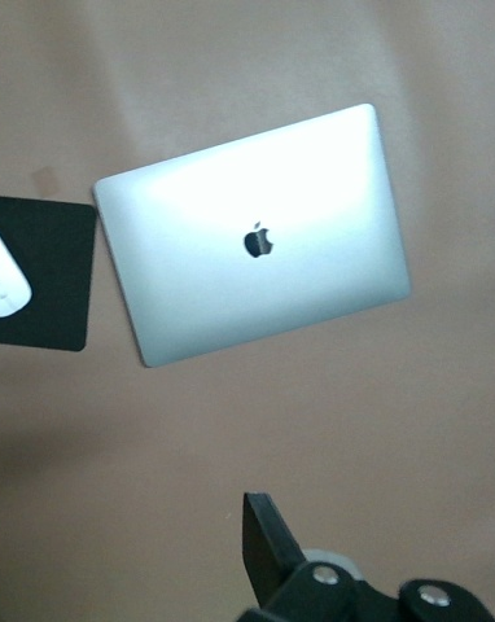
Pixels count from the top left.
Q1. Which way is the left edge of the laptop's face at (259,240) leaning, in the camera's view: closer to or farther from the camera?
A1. Closer to the camera.

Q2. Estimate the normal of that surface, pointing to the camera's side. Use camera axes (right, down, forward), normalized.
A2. (0.23, 0.13, -0.97)

